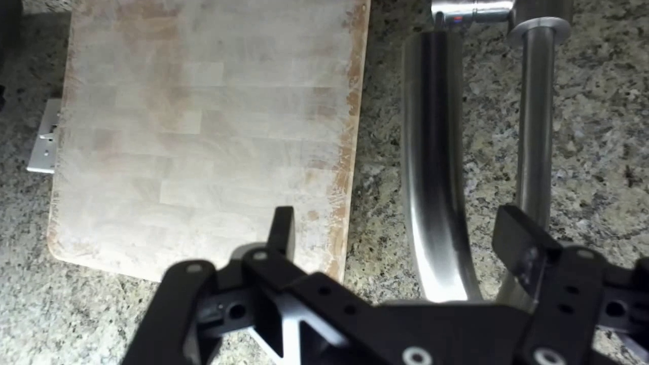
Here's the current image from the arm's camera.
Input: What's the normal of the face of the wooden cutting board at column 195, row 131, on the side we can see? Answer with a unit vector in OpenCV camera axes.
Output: x=-0.33, y=-0.05, z=-0.94
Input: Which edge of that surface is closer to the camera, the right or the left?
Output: right
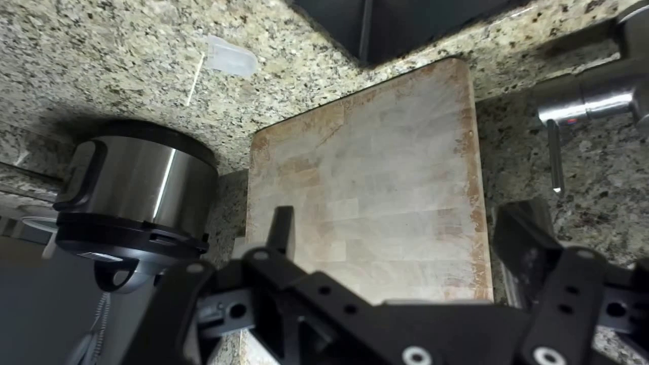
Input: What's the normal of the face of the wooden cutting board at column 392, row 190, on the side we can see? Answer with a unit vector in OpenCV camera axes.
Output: x=-0.68, y=-0.17, z=-0.71
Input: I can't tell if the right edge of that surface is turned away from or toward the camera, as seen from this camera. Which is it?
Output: toward
